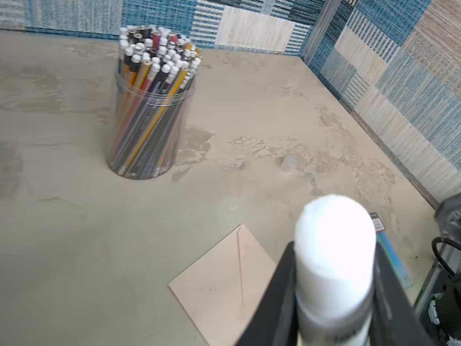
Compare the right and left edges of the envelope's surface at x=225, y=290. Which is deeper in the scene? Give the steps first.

Normal (right, down, forward): x=0.25, y=-0.59, z=-0.76
Result: right

